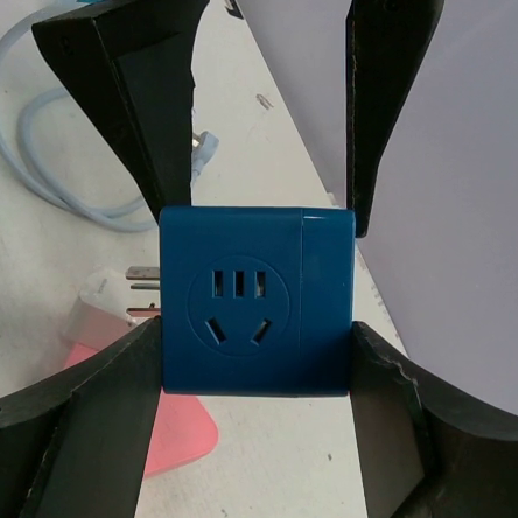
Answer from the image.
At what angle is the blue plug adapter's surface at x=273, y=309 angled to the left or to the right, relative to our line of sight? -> 0°
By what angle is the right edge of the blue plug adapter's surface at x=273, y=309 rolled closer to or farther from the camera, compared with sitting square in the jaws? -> farther from the camera by 1°
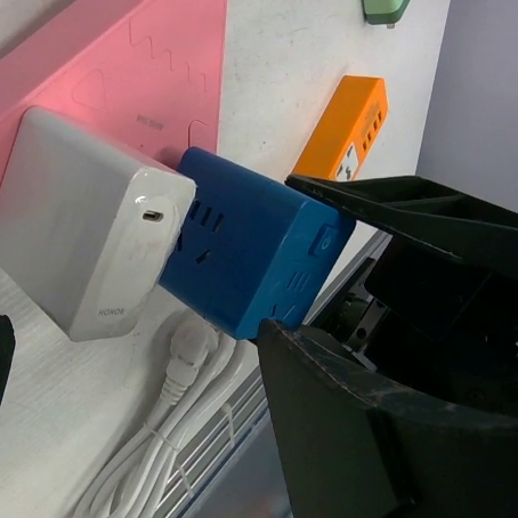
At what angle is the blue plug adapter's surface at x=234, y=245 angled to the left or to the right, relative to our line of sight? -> to the left by 27°
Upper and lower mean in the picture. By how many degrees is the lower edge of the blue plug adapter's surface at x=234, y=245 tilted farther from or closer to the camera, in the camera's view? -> closer to the camera by 4°
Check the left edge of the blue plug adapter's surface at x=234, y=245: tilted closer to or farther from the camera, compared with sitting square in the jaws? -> farther from the camera
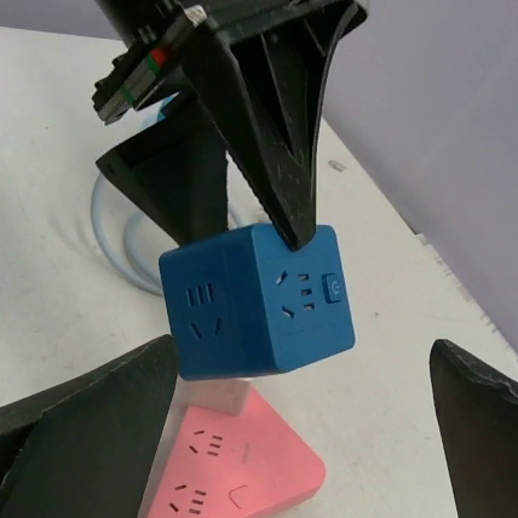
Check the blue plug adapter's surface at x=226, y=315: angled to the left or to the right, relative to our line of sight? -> to the left
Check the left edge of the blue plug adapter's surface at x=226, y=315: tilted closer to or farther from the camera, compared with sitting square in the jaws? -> farther from the camera
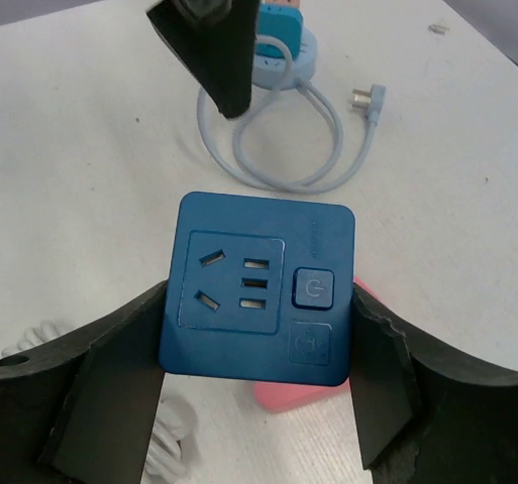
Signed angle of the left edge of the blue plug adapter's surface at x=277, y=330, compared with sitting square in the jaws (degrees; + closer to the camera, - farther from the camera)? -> 2
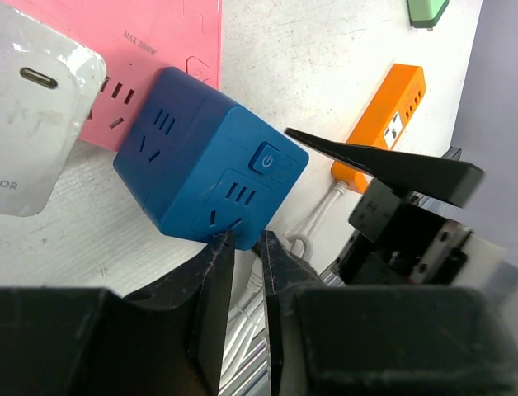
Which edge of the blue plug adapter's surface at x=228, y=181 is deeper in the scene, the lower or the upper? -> the lower edge
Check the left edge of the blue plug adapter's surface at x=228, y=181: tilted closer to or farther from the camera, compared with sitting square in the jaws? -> closer to the camera
